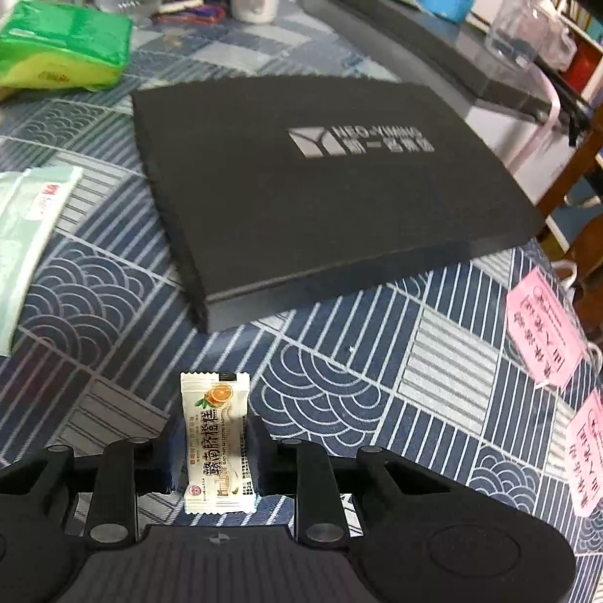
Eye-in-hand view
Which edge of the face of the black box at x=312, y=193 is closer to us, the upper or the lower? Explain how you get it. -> Normal (right, down, forward): x=0.26, y=-0.45, z=-0.85
Result: The lower edge
